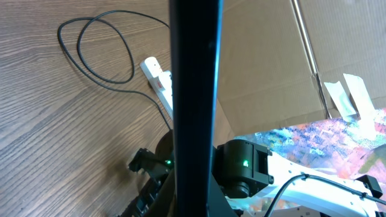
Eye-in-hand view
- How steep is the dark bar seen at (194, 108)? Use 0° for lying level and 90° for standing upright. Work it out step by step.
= Ends: upper (194, 0); lower (194, 216)
Axis, lower to upper (right, down, forward): x=0.00, y=-0.92, z=-0.40
Up: x=0.82, y=-0.26, z=-0.51
Result: 26°
